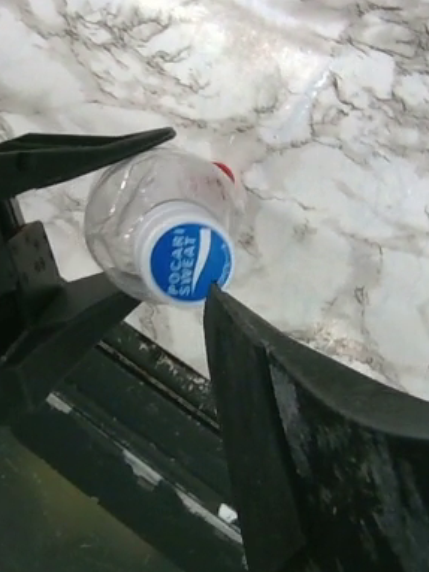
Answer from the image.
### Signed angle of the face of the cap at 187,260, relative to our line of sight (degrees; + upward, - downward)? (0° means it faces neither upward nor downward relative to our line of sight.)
-12

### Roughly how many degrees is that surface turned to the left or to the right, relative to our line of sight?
8° right

